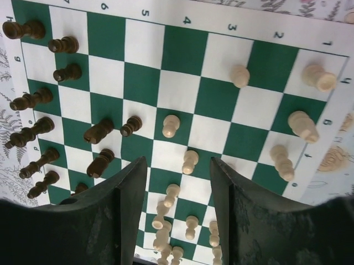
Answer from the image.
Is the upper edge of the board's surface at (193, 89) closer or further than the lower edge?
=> Closer.
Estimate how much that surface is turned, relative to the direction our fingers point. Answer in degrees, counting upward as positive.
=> 24
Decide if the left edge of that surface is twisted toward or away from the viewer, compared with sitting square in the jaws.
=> Away from the viewer.
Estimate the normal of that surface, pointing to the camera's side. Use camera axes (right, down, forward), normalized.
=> [-0.20, 0.42, -0.88]
